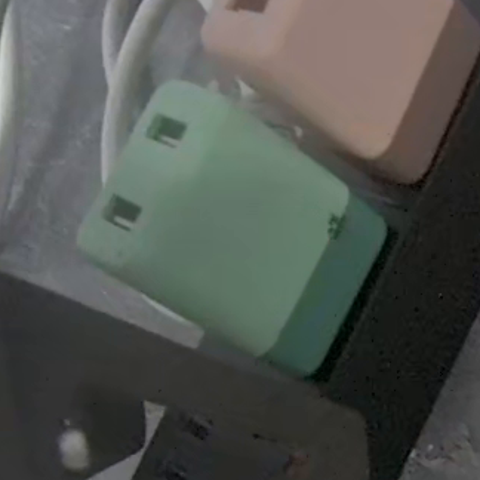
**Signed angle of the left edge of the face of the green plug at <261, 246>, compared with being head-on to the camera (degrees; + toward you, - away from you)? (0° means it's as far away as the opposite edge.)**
30

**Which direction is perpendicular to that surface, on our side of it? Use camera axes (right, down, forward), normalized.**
[0.47, 0.19, -0.86]

